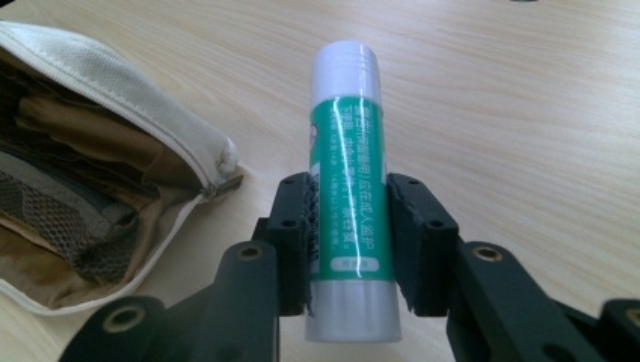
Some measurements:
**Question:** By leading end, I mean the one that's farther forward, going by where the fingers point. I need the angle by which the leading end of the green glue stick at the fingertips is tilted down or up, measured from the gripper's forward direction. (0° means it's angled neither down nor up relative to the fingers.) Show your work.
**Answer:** Ends: upper column 341, row 41; lower column 357, row 341
Axis, lower to upper (right, down, forward): [-0.01, -0.90, 0.44]
Fingers: [-0.01, -0.30, 0.96]
Result: 47 degrees up

